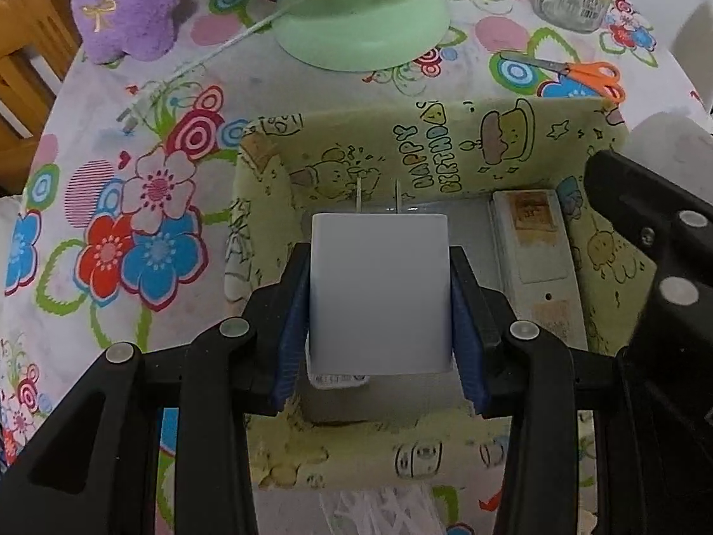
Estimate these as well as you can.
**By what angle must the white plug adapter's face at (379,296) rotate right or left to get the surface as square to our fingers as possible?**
Turn it left by 1 degree.

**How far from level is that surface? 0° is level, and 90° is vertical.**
6 degrees.

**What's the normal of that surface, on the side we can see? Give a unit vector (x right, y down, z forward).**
(-0.01, -0.18, -0.98)

